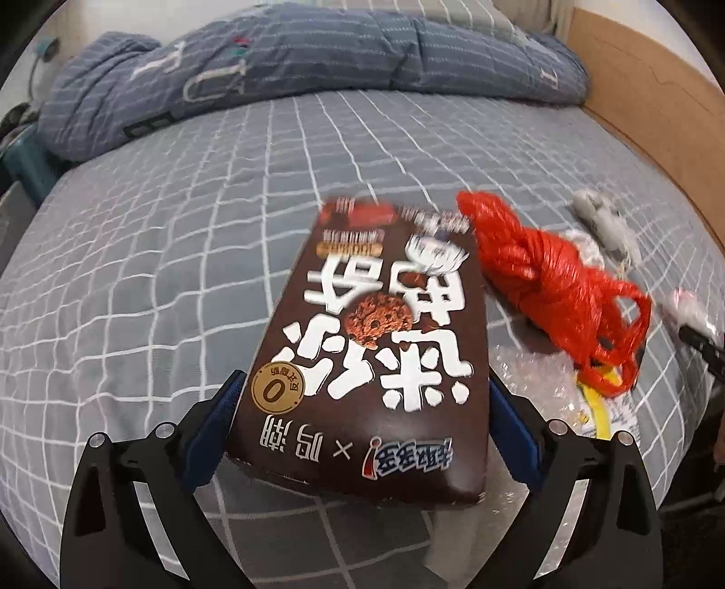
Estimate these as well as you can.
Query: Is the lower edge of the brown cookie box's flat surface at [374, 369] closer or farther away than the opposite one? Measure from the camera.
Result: closer
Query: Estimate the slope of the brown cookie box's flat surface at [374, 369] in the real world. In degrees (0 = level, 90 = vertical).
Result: 4 deg
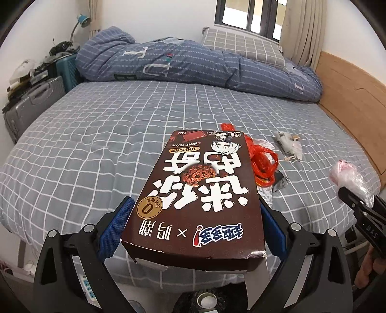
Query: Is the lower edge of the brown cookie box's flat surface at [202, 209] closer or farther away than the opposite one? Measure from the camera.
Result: closer
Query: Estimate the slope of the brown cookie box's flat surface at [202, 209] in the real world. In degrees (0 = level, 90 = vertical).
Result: 13 deg
